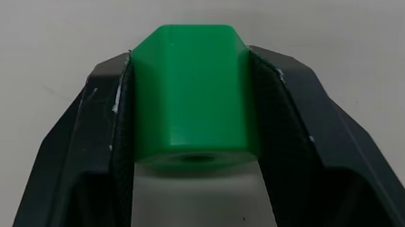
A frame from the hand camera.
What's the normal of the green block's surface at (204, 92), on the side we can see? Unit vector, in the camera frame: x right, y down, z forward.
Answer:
(0.20, -0.28, -0.94)
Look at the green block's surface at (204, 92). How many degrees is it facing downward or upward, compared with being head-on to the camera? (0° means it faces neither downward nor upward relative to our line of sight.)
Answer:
20 degrees up
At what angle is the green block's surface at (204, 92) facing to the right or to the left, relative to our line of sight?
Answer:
13 degrees right
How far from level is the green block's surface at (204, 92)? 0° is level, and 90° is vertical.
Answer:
5 degrees
